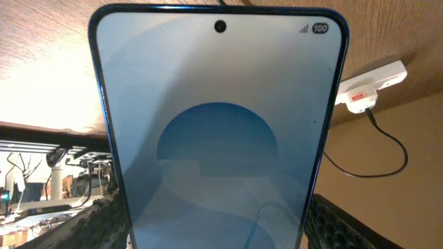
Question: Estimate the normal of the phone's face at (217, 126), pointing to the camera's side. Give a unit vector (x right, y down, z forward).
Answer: [0.03, 0.41, -0.91]

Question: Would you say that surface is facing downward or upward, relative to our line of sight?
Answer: Down

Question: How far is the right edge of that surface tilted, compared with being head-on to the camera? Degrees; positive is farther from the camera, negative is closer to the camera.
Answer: 1

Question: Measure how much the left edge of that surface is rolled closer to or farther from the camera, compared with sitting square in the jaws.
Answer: Closer by 2°

